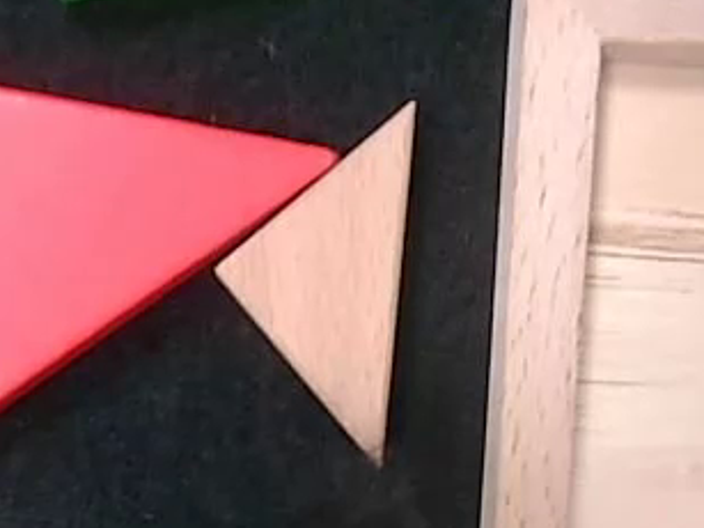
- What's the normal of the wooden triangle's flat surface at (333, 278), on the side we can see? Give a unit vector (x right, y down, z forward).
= (0.09, -0.08, -0.99)
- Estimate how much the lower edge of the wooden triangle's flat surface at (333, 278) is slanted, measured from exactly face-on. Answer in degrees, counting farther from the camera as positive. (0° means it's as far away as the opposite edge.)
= -4
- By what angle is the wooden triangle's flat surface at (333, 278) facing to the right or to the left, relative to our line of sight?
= 4 degrees to the right
